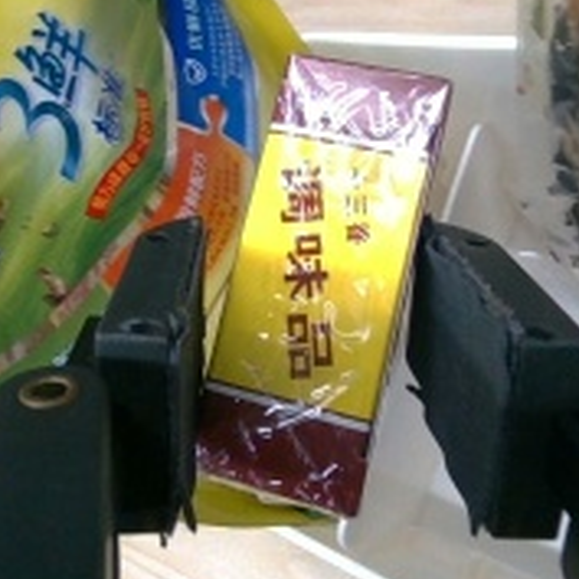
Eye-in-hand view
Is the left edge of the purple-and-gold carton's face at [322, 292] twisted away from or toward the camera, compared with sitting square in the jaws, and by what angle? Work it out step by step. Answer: Normal (right, down, forward): [-0.13, -0.13, -0.98]
Line between the fingertips: [1.00, 0.00, 0.08]
Result: 12 deg away
